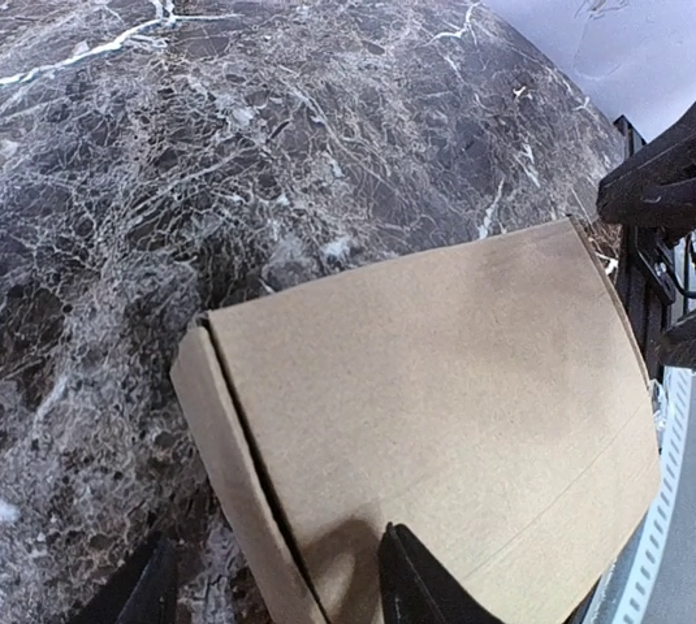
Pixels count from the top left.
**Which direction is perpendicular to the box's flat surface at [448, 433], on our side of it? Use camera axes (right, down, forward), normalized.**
(0.44, -0.32, -0.84)

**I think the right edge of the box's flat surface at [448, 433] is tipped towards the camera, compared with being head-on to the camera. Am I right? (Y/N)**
N

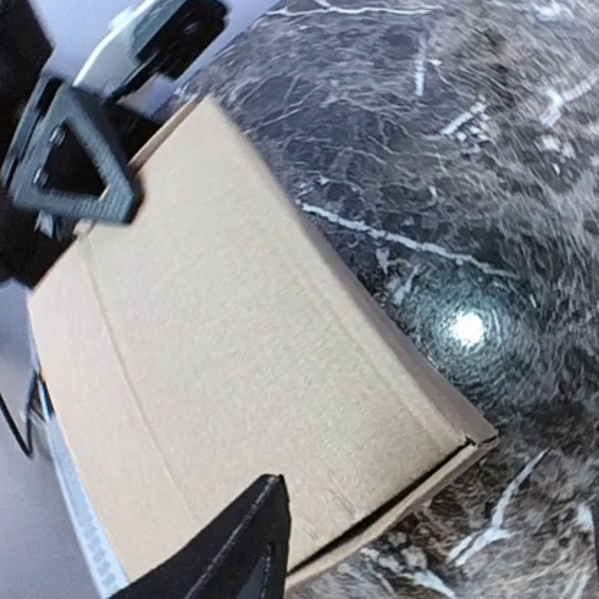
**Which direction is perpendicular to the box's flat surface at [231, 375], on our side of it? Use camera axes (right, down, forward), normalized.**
(-0.48, -0.22, -0.85)

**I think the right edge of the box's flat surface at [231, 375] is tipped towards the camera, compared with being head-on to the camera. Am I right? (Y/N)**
Y

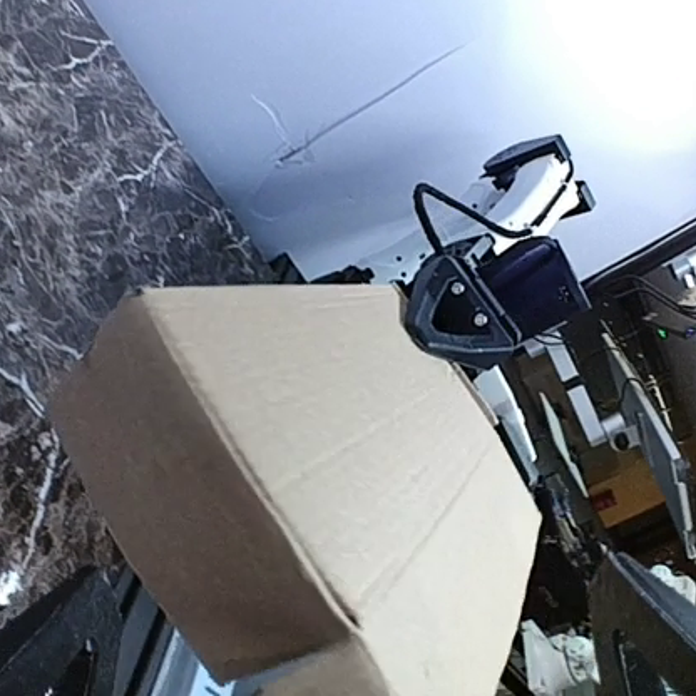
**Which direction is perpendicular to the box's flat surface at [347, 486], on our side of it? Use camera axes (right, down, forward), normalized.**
(0.72, -0.58, -0.38)

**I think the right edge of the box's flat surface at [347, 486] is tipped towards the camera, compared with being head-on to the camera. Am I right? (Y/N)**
N

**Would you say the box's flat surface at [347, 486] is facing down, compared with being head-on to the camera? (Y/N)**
N

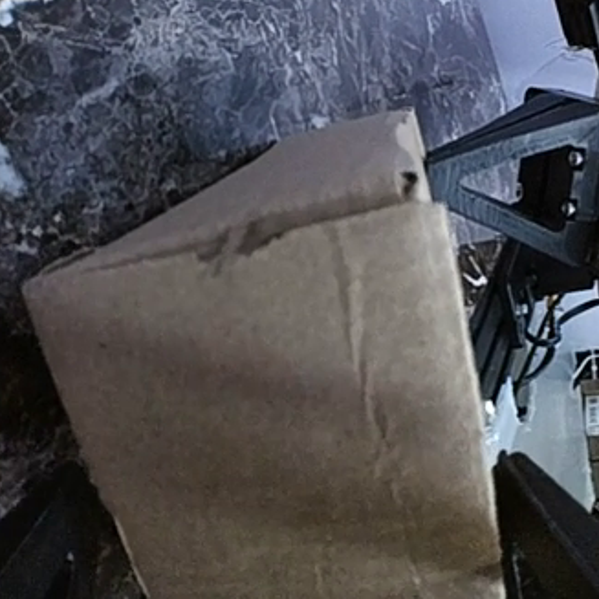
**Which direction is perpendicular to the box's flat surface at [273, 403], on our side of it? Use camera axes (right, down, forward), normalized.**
(-0.17, 0.29, -0.94)

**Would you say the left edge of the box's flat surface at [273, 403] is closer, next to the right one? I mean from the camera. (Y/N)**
N

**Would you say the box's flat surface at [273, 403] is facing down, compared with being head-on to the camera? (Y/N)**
Y

